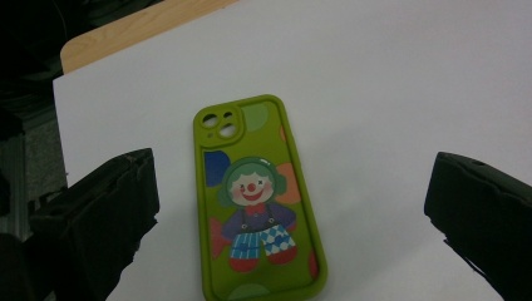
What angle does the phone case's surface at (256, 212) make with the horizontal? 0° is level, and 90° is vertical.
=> 1°
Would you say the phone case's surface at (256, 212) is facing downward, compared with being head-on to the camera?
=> No
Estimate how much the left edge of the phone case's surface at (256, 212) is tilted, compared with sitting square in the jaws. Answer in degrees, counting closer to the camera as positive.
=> -7
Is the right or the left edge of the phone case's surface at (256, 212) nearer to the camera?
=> Right
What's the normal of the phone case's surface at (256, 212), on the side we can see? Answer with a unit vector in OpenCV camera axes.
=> [-0.12, -0.47, -0.88]
